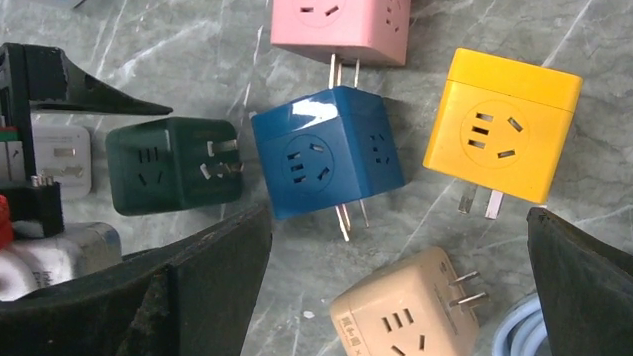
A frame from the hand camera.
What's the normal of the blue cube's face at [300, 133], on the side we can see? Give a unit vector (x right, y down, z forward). [-0.51, 0.08, -0.86]
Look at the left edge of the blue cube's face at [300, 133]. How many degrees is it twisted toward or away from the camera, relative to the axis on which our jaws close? Away by 17 degrees.
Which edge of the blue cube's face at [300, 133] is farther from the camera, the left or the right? Left.
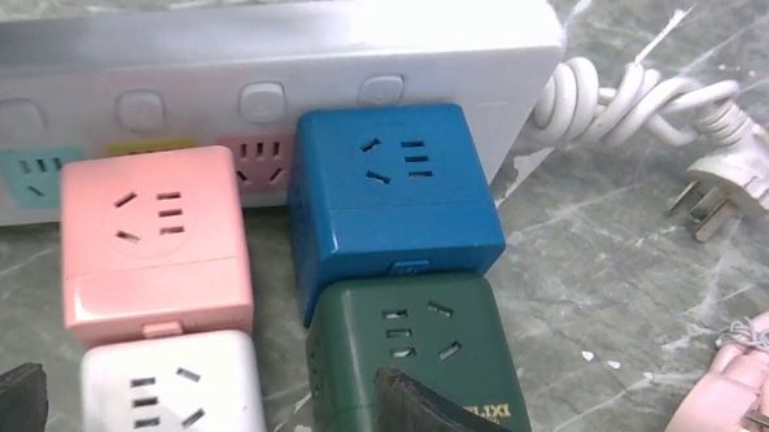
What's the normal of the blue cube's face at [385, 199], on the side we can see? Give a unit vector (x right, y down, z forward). [0.21, -0.54, -0.81]
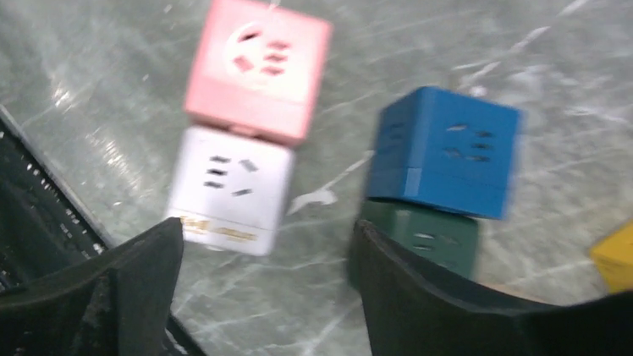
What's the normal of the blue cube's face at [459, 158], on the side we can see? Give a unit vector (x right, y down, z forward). [0.18, -0.04, -0.98]
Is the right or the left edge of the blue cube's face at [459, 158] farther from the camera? Right.
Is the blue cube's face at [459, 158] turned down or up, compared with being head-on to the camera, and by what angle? Up by 6 degrees.
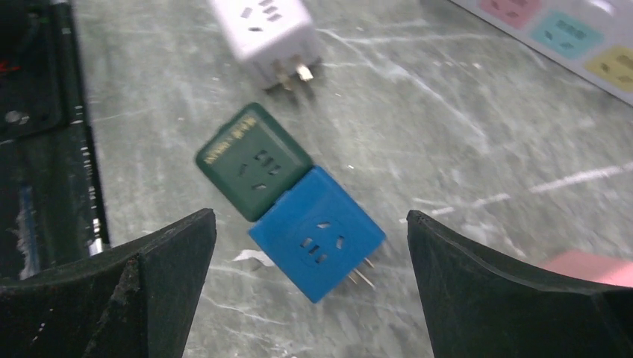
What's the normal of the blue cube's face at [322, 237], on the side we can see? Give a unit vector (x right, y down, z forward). [-0.06, -0.12, -0.99]
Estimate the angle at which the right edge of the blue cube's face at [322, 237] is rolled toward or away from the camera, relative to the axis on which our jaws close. Toward by 2 degrees.
